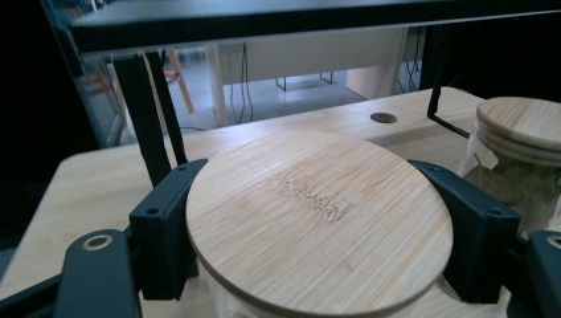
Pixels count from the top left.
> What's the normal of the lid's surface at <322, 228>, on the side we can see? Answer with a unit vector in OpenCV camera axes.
(0.02, -0.83, -0.56)
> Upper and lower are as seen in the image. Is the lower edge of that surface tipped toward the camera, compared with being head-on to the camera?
Yes.
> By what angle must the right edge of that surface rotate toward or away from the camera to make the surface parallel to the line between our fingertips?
Turn it toward the camera by 1 degree.
